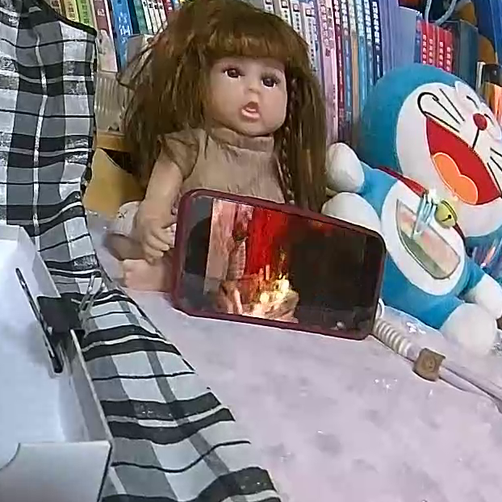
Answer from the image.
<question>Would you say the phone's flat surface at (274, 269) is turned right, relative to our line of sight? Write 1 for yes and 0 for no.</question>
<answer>1</answer>
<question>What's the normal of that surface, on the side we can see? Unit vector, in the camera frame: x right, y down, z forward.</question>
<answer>x=0.45, y=0.10, z=-0.89</answer>
